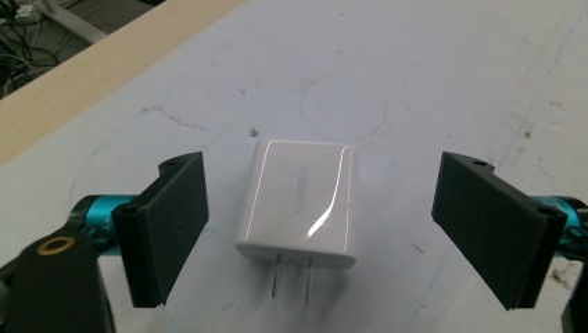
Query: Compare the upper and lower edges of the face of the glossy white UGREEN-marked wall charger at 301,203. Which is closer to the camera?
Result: lower
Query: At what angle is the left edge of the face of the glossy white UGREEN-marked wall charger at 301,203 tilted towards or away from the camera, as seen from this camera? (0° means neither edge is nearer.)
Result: away by 1°
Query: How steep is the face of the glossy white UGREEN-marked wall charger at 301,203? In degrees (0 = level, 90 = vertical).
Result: 1°
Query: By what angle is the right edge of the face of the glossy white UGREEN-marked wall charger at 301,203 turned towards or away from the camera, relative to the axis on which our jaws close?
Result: towards by 3°
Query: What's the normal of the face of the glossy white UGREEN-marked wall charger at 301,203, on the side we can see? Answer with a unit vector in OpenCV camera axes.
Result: (-0.04, -0.50, -0.86)
